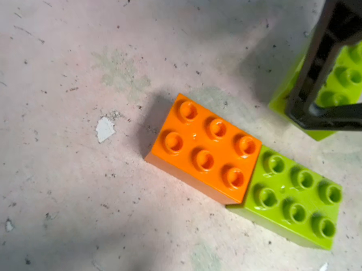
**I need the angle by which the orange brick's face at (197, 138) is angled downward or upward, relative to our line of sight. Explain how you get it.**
Normal (right, down, forward): (0.22, -0.20, -0.96)
Result: 11 deg up

